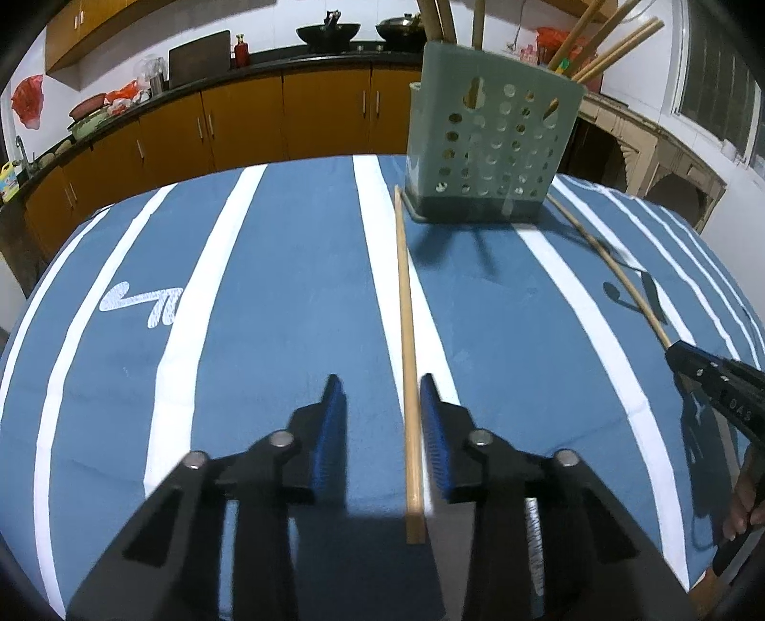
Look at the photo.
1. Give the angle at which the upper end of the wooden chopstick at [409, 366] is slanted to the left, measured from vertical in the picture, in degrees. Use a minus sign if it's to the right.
3
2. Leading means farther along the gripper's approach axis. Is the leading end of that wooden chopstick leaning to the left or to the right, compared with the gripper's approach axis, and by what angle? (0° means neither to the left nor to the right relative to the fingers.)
1 degree right
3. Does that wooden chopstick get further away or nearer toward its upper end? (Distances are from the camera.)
further away
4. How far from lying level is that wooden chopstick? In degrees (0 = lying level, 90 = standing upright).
0 degrees
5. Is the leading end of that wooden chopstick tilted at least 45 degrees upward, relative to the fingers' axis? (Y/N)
N
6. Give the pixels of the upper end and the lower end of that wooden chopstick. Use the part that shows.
[396, 186] and [415, 543]
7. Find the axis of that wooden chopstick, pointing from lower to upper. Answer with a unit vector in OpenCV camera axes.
x=0.00, y=-0.76, z=0.65
